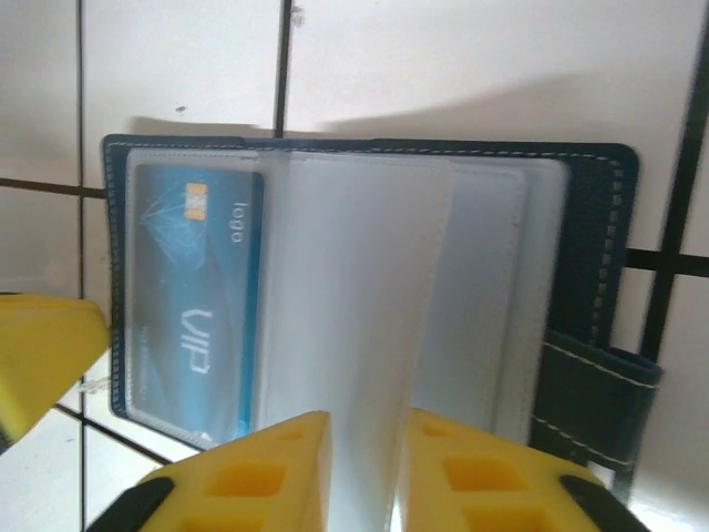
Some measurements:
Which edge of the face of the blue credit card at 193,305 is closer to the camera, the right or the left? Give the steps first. Normal (right, down, forward): [-0.47, 0.10, -0.88]
Result: The right edge.
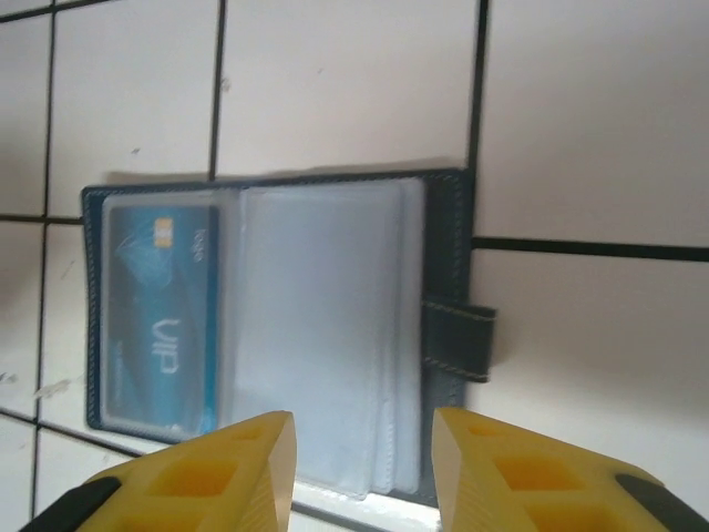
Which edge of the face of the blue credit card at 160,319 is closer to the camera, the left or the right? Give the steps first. Normal (right, down, forward): [-0.36, 0.02, -0.93]
Result: The right edge.
